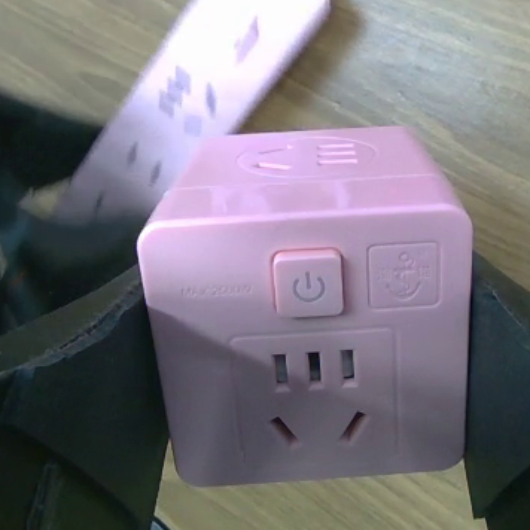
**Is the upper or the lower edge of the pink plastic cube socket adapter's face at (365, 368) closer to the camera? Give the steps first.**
Normal (right, down, forward): x=-0.07, y=0.38, z=-0.92
Result: upper

